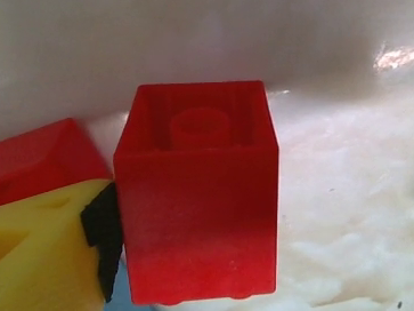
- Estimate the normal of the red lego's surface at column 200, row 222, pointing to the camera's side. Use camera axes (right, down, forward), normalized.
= (-0.01, 0.54, -0.84)
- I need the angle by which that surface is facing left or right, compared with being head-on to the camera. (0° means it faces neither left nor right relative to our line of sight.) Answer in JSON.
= {"direction": "left", "degrees": 1}
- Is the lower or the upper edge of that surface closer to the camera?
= upper
